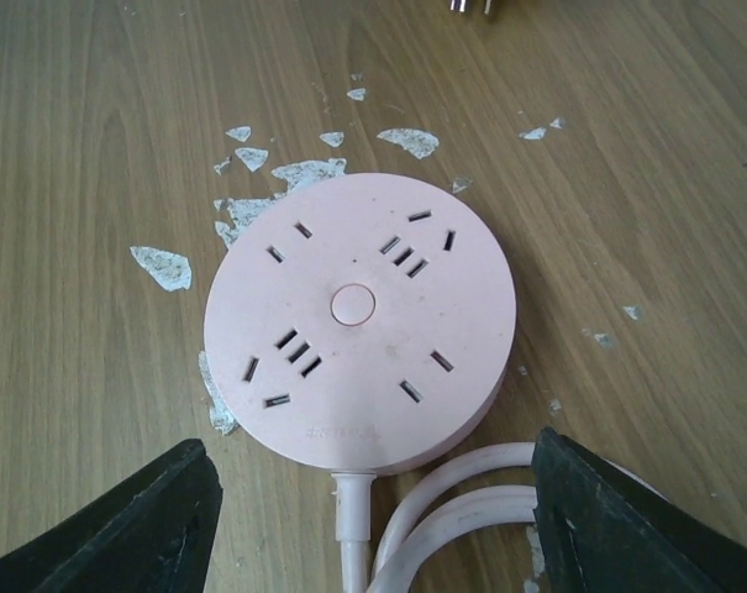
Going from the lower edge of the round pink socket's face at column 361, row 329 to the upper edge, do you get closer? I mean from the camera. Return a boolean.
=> False
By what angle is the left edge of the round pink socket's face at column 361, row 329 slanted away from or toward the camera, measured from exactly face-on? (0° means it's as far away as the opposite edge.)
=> 11 deg away from the camera
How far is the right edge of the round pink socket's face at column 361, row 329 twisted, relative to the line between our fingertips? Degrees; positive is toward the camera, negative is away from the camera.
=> 8
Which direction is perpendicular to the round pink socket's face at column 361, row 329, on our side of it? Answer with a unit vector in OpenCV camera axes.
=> (-0.15, -0.39, -0.91)
